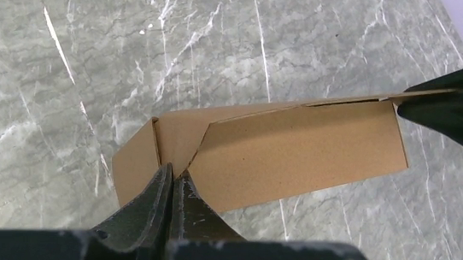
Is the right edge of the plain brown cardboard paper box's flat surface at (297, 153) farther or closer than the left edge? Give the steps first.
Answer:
Normal (right, down, forward): (0.51, -0.04, -0.86)
Result: Farther.
